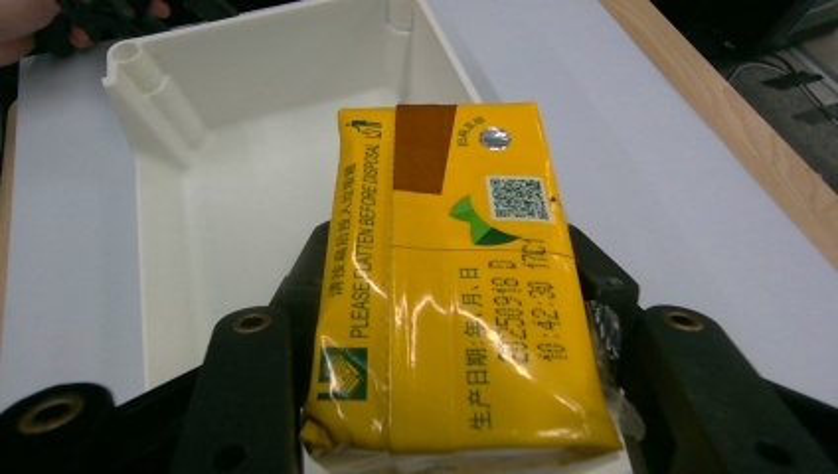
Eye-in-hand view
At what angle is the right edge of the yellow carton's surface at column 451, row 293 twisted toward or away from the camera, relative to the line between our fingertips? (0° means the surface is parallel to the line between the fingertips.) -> toward by 2 degrees
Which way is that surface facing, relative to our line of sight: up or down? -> up
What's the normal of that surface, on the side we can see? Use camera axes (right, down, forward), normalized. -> x=-0.02, y=-0.49, z=-0.87
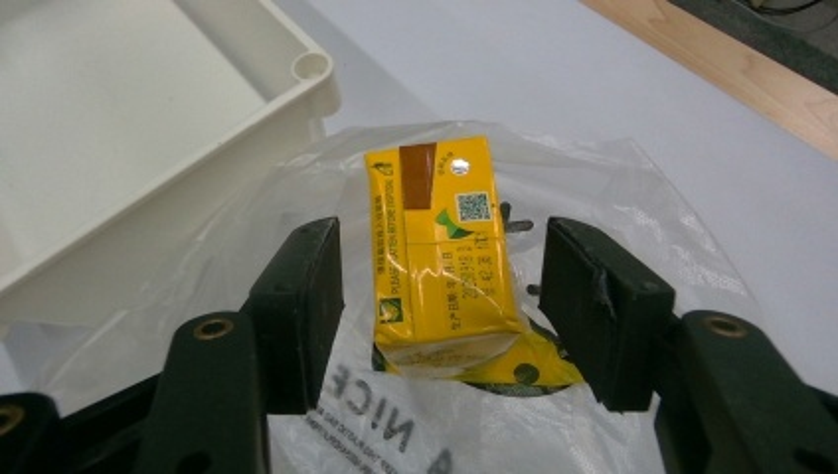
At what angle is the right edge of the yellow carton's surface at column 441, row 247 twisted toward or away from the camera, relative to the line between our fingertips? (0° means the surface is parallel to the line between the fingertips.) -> toward by 5 degrees
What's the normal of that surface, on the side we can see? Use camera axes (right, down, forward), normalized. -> x=-0.08, y=-0.37, z=-0.92
